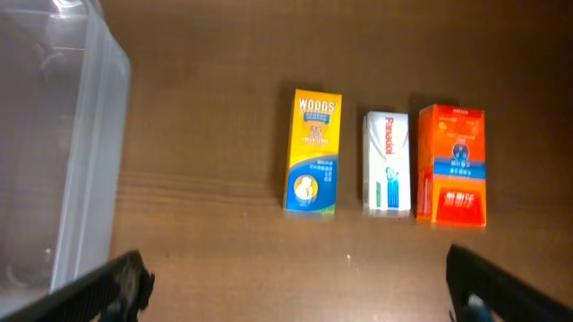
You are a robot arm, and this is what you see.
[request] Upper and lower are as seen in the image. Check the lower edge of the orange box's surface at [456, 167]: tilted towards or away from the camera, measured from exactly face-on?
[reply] towards the camera
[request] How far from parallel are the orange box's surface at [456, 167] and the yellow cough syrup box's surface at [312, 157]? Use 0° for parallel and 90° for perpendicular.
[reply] 1°
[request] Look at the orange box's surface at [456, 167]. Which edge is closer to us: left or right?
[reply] the left edge
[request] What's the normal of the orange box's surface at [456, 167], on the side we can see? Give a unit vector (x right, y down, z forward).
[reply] (0.10, -0.14, -0.99)
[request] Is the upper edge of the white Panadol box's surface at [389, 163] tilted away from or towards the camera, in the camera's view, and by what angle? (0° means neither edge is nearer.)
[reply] away from the camera by 9°
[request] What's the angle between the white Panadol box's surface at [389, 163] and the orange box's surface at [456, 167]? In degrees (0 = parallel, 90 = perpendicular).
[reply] 2°
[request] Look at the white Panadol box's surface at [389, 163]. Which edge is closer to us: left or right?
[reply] the left edge
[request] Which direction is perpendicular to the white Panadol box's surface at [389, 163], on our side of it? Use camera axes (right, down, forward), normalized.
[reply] (0.07, -0.15, -0.99)
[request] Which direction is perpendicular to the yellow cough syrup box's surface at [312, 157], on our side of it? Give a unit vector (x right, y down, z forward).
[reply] (0.09, -0.16, -0.98)
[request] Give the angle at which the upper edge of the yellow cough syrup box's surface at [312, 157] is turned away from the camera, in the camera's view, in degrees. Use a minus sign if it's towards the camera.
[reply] 10
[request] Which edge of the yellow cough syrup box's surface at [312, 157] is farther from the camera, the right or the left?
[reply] the right edge
